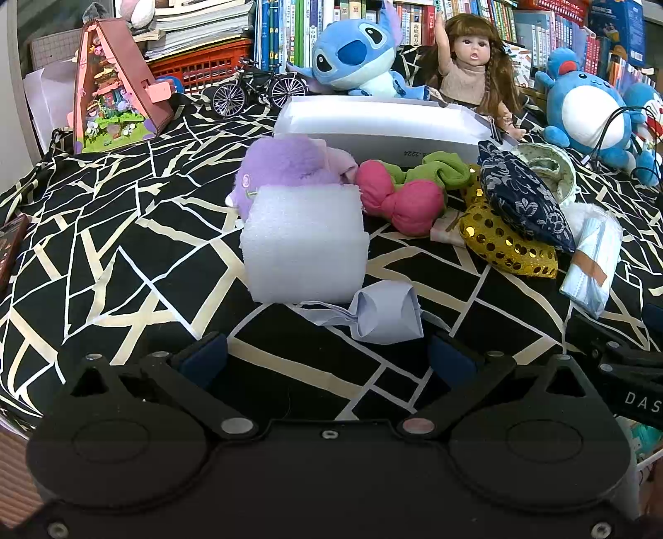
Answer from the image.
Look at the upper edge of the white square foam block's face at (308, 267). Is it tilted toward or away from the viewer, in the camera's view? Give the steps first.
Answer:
Normal (right, down, forward): [0.02, 0.62, -0.78]
Result: Toward.
